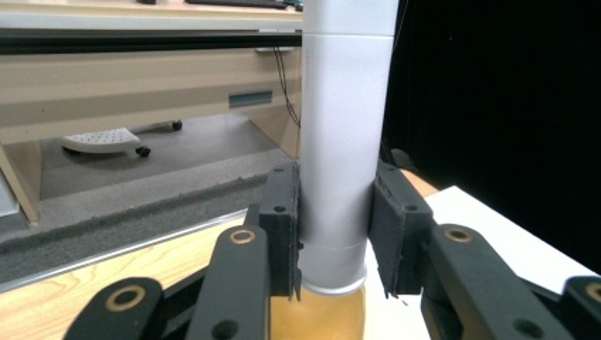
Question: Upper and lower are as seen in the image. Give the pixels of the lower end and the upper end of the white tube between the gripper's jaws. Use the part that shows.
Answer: column 330, row 294 and column 350, row 0

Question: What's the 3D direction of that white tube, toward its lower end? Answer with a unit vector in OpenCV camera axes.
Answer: x=-0.02, y=0.93, z=0.36

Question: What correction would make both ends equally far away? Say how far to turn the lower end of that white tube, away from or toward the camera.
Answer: Turn it toward the camera by 22 degrees

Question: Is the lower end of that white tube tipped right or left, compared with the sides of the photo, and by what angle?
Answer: Left by 4 degrees

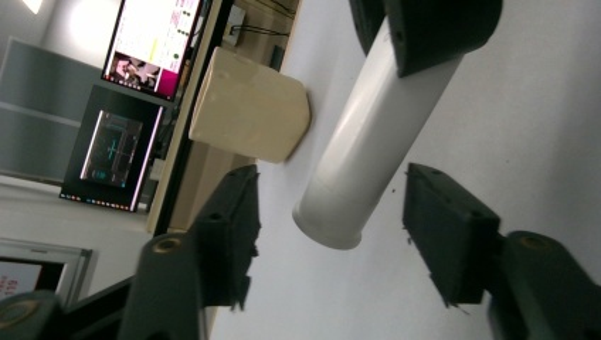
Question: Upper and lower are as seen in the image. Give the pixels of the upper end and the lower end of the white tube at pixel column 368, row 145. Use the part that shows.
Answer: column 421, row 35 and column 320, row 243

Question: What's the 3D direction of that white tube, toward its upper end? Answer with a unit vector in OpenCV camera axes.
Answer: x=0.36, y=-0.87, z=-0.35

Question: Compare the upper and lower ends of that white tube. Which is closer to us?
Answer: Upper

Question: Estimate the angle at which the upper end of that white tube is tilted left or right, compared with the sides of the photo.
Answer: Right by 26 degrees

